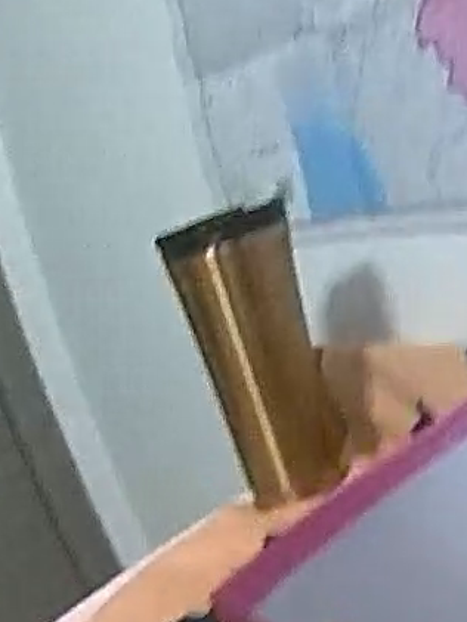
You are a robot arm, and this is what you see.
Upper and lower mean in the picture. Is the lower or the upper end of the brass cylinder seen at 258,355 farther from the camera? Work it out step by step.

Ends: upper 212,213; lower 311,497
Axis, lower to upper (right, down, forward): x=-0.35, y=-0.91, z=-0.21
Result: the lower end

